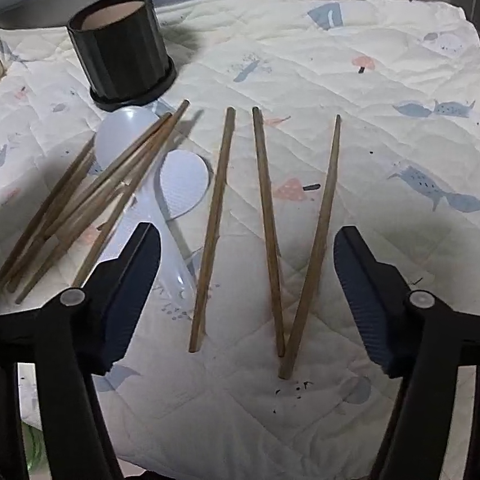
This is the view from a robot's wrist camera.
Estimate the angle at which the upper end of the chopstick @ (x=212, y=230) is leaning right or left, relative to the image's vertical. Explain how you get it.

Ends: upper (x=232, y=107); lower (x=194, y=353)
Result: Right by 9 degrees.

